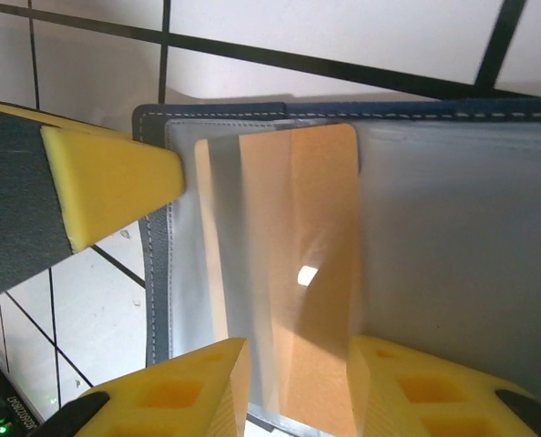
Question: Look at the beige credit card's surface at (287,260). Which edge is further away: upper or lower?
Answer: the lower edge

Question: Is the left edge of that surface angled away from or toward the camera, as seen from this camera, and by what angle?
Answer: away from the camera by 36°

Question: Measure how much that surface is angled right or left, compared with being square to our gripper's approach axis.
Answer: left by 34°

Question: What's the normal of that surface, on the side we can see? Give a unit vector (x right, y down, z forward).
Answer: x=-0.60, y=0.21, z=-0.77

